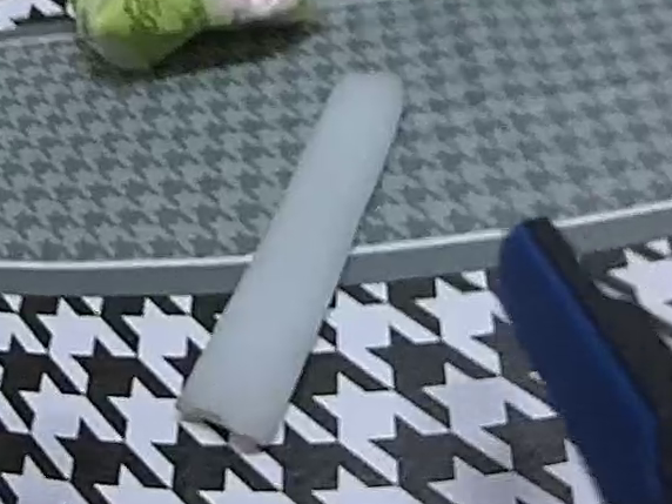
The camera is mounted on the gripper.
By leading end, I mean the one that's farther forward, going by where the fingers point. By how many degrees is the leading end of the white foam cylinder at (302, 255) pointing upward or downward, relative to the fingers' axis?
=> 30 deg upward.
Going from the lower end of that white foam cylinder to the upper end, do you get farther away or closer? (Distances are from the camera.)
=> Farther away.
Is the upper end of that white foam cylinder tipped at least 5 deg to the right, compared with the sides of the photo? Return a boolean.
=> True
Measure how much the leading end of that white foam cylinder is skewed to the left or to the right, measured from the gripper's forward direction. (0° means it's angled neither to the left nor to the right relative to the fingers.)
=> 27 deg to the right.
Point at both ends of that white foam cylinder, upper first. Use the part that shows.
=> (379, 69) and (216, 437)
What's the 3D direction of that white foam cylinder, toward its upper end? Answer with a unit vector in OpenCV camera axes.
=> [0.32, -0.82, 0.47]
